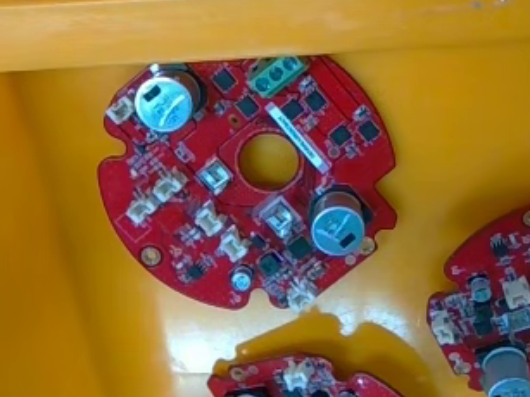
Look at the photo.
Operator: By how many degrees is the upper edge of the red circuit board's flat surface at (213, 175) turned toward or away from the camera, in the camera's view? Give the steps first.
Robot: Normal (right, down, forward): (-0.10, 0.35, -0.93)
Result: toward the camera by 19 degrees
